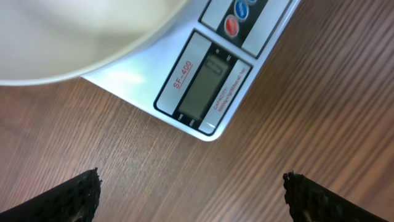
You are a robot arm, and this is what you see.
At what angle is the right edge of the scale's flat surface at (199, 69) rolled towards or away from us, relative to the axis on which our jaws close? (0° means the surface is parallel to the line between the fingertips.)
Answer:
6° away from us
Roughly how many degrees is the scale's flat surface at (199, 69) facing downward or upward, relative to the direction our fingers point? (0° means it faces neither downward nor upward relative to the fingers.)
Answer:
14° upward
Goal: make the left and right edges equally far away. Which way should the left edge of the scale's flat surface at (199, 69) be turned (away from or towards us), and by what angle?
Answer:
turn it 7° away from us
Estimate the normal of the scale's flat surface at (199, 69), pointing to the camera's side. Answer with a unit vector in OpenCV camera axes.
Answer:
[0.11, 0.21, -0.97]
